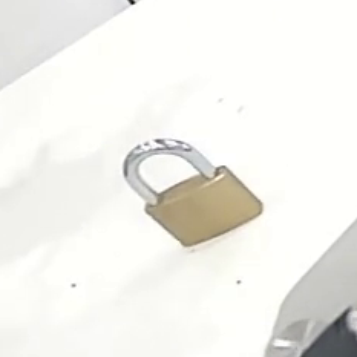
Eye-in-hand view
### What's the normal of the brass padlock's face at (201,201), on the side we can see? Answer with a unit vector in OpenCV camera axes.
[-0.14, 0.60, -0.79]

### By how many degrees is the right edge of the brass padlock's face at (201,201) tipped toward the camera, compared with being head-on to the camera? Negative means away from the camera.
8

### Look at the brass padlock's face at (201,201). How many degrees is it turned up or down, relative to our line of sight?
down by 39 deg

